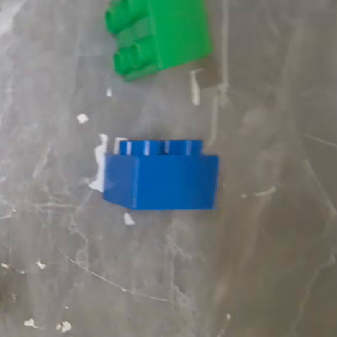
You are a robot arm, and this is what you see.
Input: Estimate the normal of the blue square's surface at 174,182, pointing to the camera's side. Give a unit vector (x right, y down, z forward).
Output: [0.45, 0.07, -0.89]
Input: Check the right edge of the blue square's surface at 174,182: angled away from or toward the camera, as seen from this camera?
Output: away from the camera
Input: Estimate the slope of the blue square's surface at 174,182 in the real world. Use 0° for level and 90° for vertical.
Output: 1°
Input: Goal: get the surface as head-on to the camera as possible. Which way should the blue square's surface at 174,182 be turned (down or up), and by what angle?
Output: turn it 6° up
